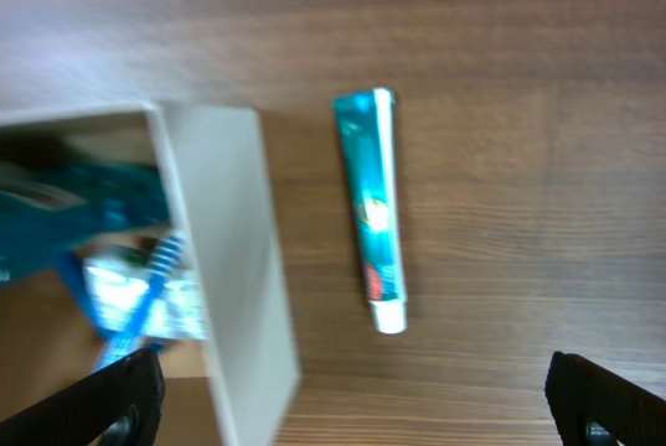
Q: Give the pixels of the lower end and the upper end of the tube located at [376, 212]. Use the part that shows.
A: [391, 334] and [361, 90]
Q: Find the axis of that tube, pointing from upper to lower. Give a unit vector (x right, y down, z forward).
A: (0.13, 0.99, 0.10)
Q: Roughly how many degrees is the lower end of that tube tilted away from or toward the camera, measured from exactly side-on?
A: away from the camera by 6 degrees
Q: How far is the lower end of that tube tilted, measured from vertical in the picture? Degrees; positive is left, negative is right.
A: -7
